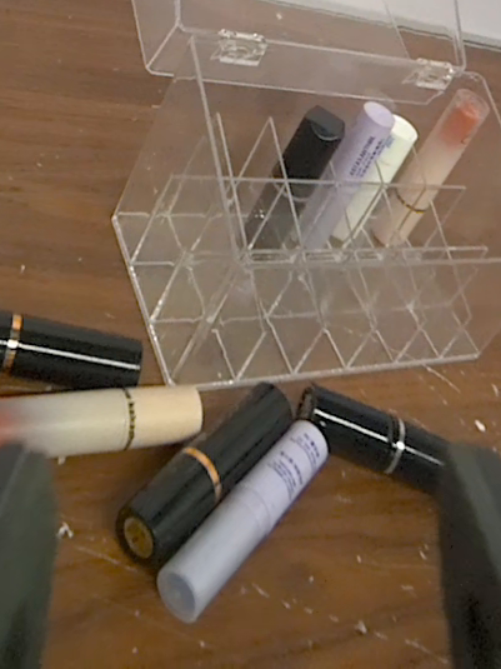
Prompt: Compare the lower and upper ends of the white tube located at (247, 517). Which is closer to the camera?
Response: Lower.

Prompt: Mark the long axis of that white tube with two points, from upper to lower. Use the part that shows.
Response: (320, 433) and (167, 607)

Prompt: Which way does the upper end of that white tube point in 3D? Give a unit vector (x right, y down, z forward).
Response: [0.58, -0.44, 0.69]

